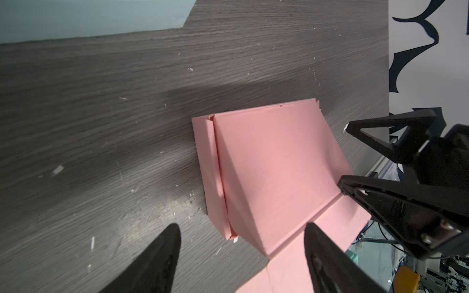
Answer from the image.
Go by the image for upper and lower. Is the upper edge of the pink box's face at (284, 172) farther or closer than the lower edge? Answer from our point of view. farther
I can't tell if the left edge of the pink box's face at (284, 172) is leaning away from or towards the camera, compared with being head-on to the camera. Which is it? towards the camera
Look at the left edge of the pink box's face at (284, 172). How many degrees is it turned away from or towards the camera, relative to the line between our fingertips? towards the camera by 26 deg
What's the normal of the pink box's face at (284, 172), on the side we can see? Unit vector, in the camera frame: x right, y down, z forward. [0.42, -0.35, -0.84]
